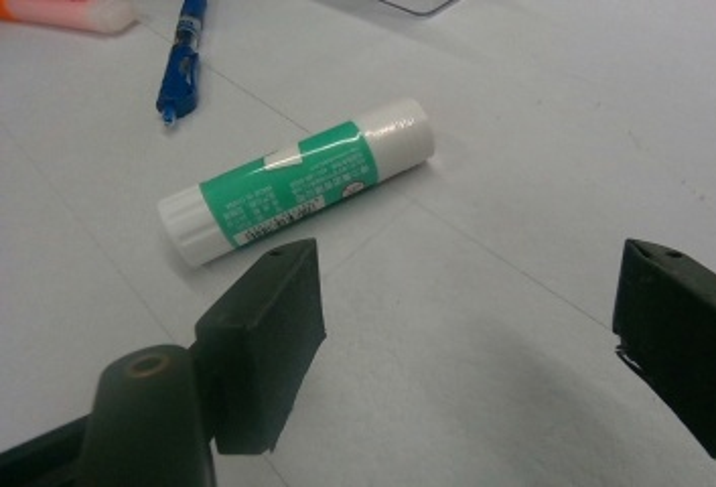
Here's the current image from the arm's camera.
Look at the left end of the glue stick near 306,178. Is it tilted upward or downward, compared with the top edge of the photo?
Down.
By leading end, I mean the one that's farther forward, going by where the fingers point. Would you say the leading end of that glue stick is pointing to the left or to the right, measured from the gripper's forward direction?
Right.
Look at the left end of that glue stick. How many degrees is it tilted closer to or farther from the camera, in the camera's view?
7 deg closer.
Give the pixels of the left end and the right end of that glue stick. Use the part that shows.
170,241 and 429,122
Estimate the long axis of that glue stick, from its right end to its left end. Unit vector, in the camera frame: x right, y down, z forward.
[-0.87, 0.46, -0.15]
